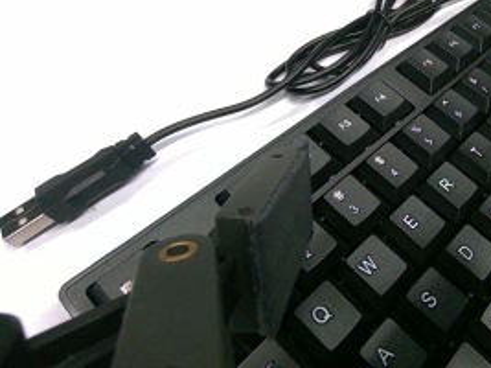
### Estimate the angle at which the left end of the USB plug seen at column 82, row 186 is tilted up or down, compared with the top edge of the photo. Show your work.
Ends: left column 1, row 237; right column 147, row 144
Result: 32 deg down.

